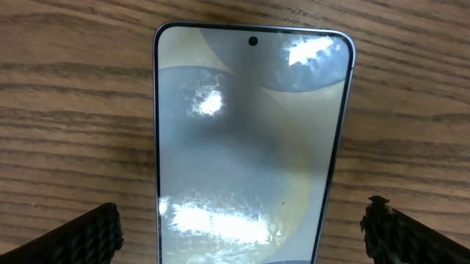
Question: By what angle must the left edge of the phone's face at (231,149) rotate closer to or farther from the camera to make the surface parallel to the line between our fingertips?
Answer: Turn it 1° farther from the camera.

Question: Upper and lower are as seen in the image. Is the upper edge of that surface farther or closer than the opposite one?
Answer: Closer.

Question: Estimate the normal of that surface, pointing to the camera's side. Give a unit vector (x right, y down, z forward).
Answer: x=0.01, y=0.26, z=-0.97

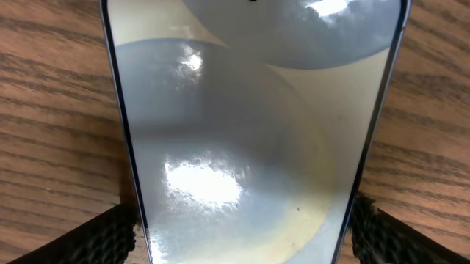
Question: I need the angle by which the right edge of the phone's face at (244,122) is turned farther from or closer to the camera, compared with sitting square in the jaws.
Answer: 0°.

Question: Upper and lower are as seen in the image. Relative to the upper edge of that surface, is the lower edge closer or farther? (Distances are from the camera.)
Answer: Farther.

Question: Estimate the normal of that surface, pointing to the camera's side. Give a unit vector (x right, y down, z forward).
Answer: x=-0.01, y=0.40, z=-0.92

